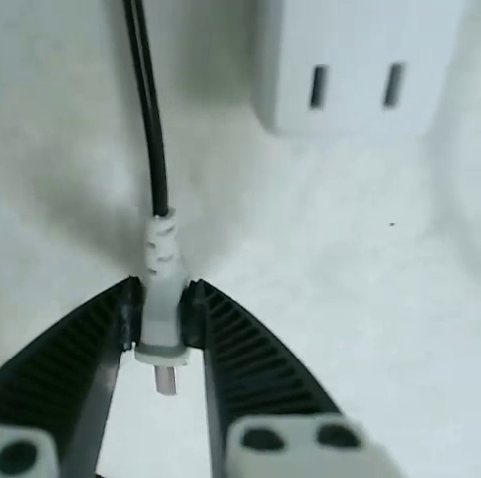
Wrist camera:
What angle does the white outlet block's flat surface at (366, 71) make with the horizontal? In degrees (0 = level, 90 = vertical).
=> 2 deg
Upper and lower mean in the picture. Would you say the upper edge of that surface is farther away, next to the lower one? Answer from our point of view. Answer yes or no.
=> No
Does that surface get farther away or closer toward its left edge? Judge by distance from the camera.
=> Closer
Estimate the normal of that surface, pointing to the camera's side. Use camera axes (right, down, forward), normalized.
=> [0.08, 0.51, -0.85]
